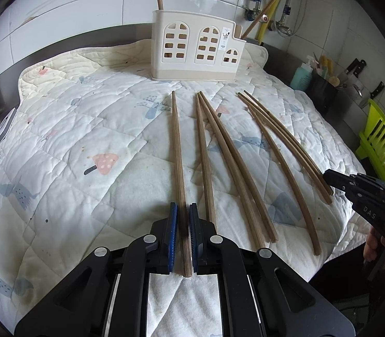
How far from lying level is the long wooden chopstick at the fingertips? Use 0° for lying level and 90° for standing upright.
0 deg.
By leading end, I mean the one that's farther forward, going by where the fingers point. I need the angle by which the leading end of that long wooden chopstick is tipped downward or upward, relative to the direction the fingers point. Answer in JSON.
{"direction": "up", "degrees": 38}
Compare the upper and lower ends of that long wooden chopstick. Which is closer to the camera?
The lower end.
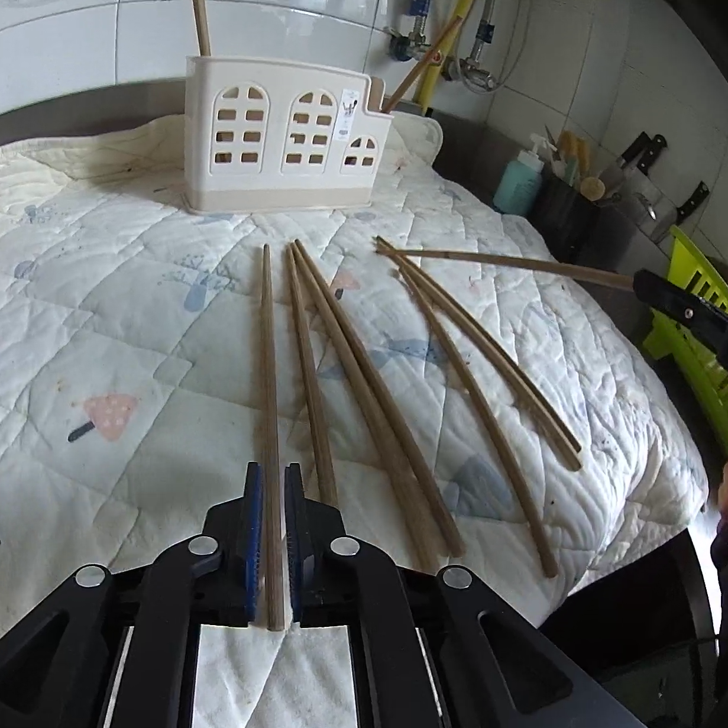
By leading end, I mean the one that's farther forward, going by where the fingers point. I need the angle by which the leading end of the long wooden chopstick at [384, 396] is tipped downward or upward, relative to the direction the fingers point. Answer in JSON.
{"direction": "up", "degrees": 39}
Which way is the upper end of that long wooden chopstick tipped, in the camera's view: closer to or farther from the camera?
Farther.
